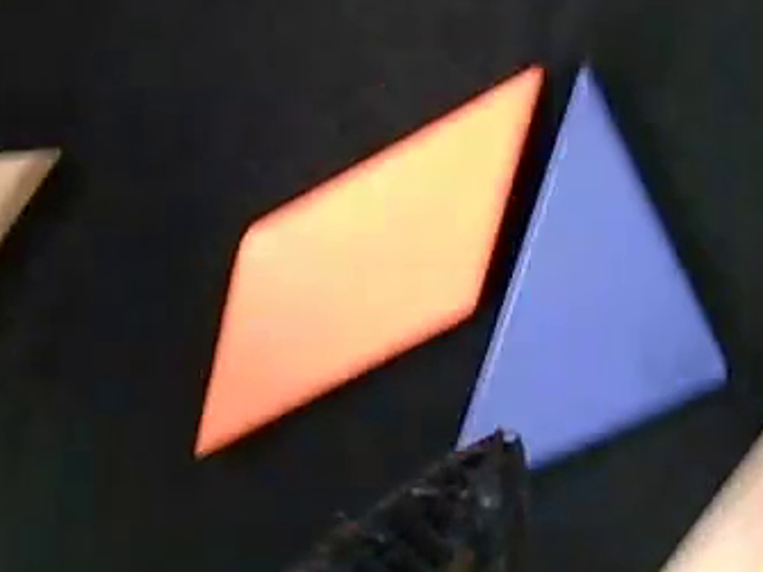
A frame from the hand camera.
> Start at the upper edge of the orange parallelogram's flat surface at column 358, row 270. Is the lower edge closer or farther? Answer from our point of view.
Farther.
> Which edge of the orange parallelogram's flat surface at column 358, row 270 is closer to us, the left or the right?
Right.
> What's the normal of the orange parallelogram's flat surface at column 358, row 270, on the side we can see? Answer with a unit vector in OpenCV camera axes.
(-0.23, 0.20, -0.95)
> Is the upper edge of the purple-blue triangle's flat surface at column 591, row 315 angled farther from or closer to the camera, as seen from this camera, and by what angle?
Closer by 13 degrees.
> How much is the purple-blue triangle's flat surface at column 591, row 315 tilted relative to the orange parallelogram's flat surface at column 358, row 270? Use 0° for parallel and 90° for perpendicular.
1 degree.
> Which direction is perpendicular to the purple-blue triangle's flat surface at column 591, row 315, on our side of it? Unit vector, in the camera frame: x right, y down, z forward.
(-0.21, 0.19, -0.96)
